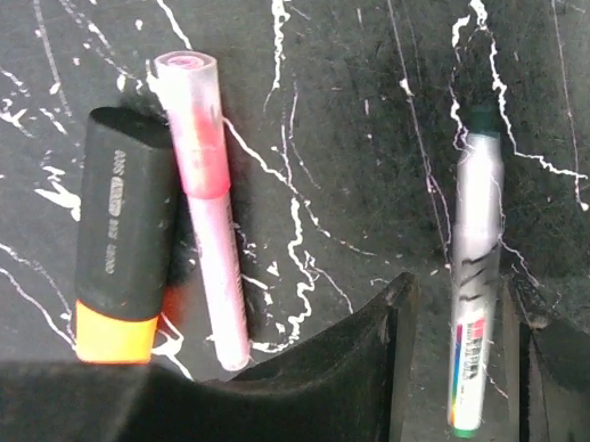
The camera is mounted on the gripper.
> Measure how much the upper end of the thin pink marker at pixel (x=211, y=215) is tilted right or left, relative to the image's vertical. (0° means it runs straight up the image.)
9 degrees left.
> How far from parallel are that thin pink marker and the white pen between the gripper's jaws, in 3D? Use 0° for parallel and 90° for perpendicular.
10 degrees.
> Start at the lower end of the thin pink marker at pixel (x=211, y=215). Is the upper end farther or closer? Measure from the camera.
Closer.
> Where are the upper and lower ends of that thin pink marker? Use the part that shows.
(x=185, y=51) and (x=237, y=370)
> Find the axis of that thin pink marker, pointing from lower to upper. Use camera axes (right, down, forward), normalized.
(-0.03, -0.79, -0.61)
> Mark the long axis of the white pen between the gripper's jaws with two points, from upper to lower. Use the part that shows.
(x=487, y=107) and (x=463, y=437)
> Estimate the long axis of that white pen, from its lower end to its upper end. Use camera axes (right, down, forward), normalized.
(-0.11, -0.87, -0.48)
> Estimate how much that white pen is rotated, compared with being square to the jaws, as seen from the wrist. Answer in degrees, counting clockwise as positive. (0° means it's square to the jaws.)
4
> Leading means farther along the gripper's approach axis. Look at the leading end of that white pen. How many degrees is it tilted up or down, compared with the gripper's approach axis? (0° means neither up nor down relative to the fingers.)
70 degrees up.
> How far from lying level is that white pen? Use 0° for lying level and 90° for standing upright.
5 degrees.
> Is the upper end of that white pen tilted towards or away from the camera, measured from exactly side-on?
Towards.
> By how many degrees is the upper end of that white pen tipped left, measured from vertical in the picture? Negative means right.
-4
